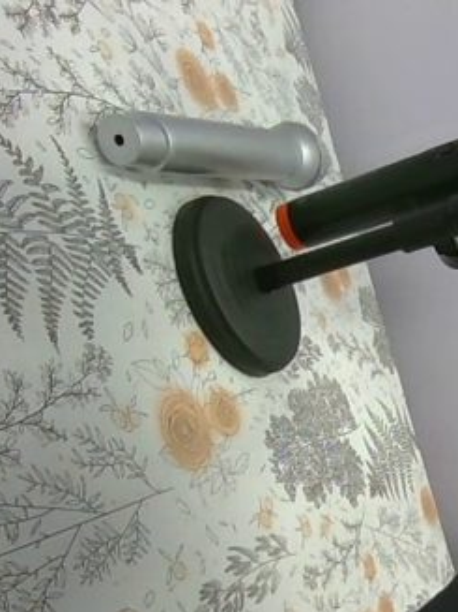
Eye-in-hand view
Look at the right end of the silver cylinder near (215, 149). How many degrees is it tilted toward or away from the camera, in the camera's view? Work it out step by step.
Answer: Ends: right (322, 161); left (97, 137)
Axis, left to right (right, down, forward): (0.52, -0.15, 0.84)
Result: 60 deg away from the camera
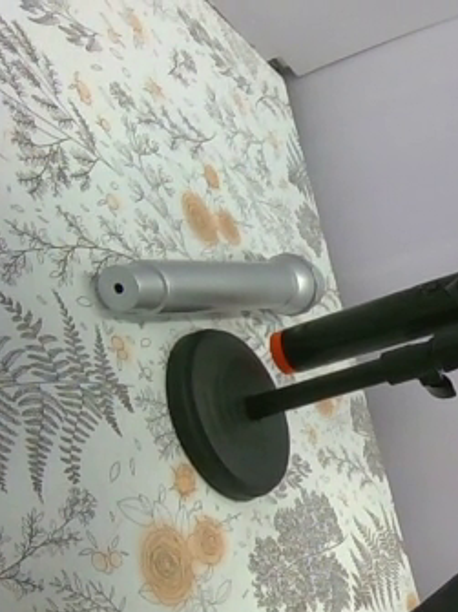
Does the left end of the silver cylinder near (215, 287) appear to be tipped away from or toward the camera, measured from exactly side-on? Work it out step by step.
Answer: Ends: left (97, 290); right (321, 284)
Axis, right to left (right, down, forward): (-0.51, 0.06, -0.86)
Result: toward the camera
